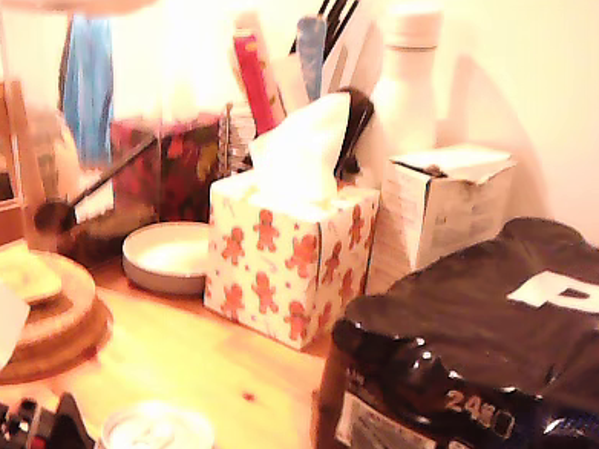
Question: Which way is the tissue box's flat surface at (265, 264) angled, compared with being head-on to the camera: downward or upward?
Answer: down

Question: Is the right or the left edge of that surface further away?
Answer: left

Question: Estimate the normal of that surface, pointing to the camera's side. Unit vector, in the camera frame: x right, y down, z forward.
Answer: [-0.55, 0.29, -0.79]

